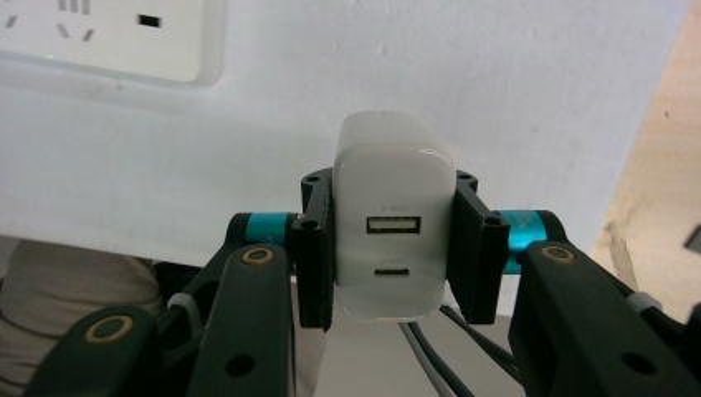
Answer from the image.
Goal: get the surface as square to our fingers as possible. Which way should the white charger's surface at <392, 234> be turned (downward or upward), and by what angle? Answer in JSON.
{"turn": "down", "degrees": 1}

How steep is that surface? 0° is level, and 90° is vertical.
3°

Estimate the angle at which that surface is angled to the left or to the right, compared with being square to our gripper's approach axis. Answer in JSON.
{"direction": "right", "degrees": 1}

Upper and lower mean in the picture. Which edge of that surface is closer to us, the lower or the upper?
the upper edge

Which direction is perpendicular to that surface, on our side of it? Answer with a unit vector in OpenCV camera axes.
x=0.02, y=0.30, z=-0.95

